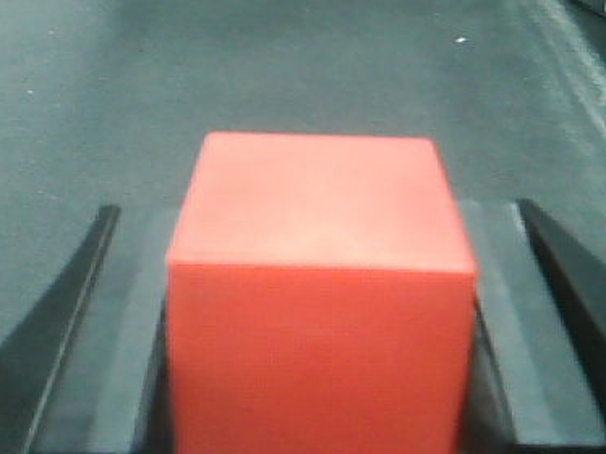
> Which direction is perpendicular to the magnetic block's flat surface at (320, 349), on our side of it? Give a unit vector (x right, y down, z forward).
x=-0.01, y=0.47, z=-0.88
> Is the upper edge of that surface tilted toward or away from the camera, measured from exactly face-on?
Toward the camera
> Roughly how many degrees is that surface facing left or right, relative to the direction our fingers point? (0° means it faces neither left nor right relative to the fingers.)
Left by 1 degree
